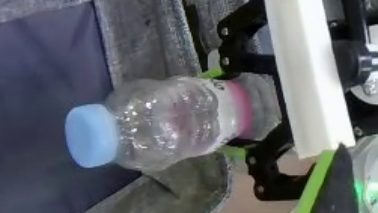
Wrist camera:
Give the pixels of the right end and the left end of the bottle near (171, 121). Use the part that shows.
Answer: (276, 97) and (67, 144)
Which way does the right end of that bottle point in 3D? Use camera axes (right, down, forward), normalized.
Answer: (0.83, -0.18, 0.53)
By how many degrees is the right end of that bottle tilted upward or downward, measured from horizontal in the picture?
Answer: upward by 13 degrees
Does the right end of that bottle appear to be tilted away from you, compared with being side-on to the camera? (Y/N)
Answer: Y
